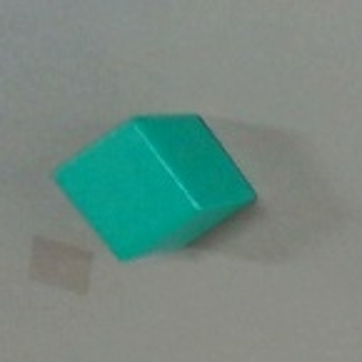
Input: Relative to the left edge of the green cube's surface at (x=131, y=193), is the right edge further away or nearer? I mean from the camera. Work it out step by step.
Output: Normal (right, down, forward): (-0.51, 0.13, -0.85)
Result: nearer
